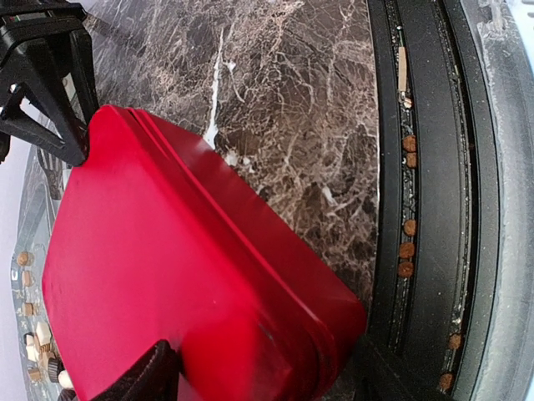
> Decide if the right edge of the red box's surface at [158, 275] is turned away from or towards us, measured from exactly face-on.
Towards us
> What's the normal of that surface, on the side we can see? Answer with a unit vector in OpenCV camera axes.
(-0.54, -0.13, -0.83)
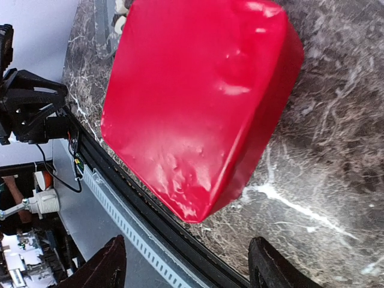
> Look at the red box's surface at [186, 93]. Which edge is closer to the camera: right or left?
The right edge
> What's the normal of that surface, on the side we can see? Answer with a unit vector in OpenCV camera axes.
(-0.63, 0.09, -0.77)
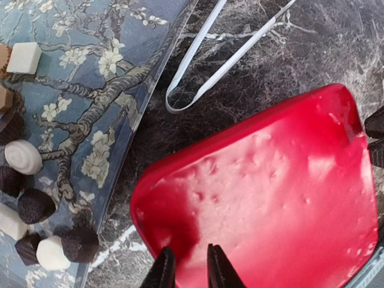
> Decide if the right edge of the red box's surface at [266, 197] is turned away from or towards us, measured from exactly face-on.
Away from us
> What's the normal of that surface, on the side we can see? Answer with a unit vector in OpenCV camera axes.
(0.19, 0.01, -0.98)
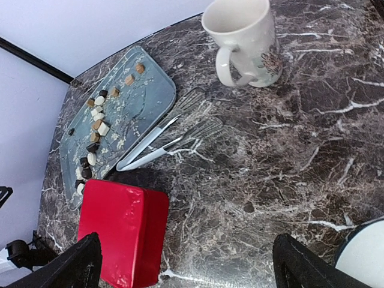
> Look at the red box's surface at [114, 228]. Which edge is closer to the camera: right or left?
The right edge
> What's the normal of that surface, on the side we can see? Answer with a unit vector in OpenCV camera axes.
(-0.50, -0.30, -0.81)
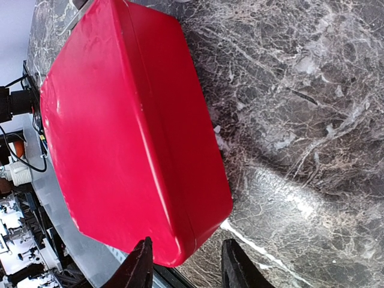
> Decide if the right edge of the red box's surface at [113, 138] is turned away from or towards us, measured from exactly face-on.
Towards us
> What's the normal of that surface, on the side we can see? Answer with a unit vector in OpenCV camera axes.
(-0.56, 0.21, -0.80)
